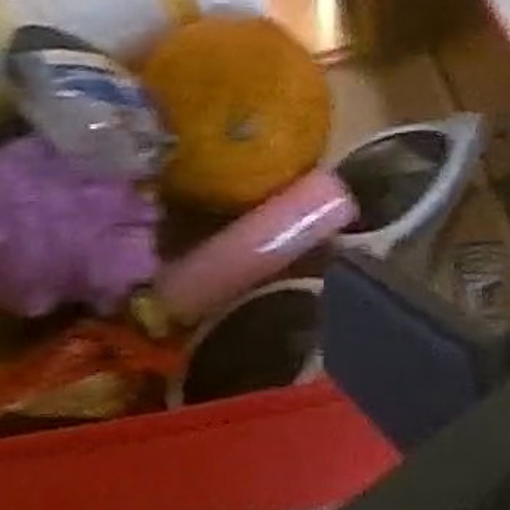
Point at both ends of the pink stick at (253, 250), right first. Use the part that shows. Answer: (344, 188) and (160, 310)
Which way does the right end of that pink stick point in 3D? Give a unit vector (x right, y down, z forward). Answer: (0.84, -0.55, -0.01)
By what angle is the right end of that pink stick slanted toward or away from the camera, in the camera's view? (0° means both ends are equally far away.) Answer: 0 degrees
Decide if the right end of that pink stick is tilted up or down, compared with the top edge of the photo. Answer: up
